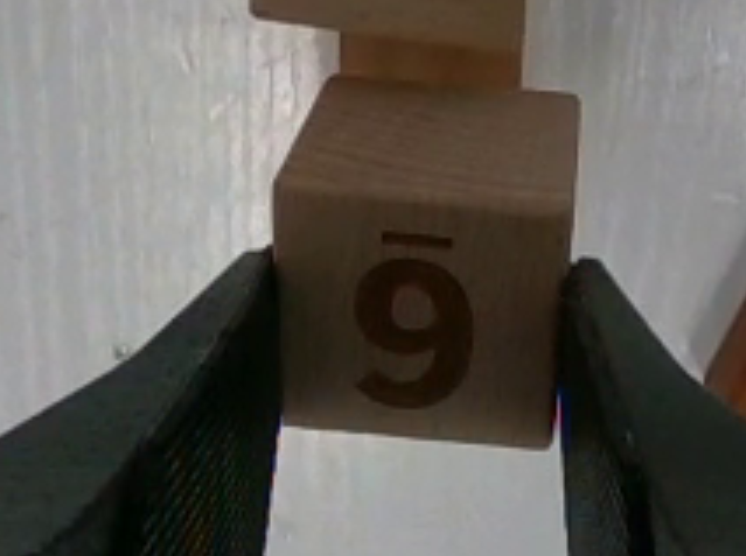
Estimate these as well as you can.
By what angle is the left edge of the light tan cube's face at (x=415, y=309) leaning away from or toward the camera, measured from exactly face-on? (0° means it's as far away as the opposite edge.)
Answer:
7° away
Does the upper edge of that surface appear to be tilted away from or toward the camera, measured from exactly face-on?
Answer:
toward
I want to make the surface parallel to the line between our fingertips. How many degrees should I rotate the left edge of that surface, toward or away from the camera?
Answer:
turn it 3° toward the camera
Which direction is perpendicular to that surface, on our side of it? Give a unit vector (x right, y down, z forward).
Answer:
(-0.13, 0.48, -0.87)
